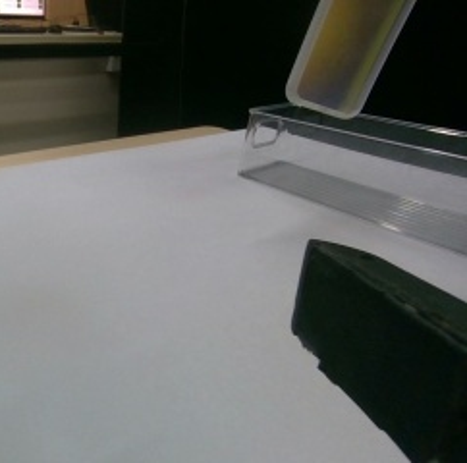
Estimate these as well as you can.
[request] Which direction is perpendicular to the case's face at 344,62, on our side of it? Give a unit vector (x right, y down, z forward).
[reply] [0.20, 0.25, -0.95]
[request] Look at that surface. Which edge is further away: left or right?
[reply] The right edge.
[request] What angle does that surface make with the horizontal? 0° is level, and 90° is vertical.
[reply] 76°.
